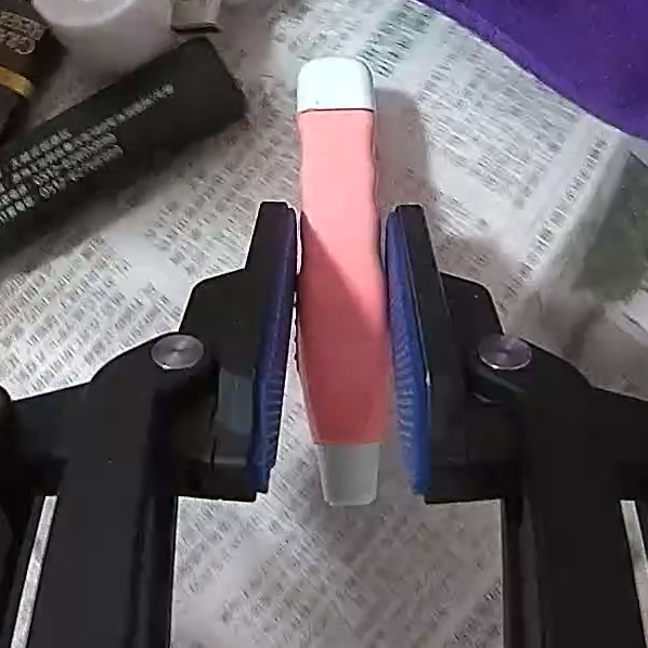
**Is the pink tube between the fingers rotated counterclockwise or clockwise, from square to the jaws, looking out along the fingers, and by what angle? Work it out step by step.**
Ends: upper (332, 58); lower (352, 505)
Axis, lower to upper (right, down, forward): x=-0.04, y=-1.00, z=0.05
Fingers: x=0.02, y=-0.62, z=0.79
Result: counterclockwise by 4°

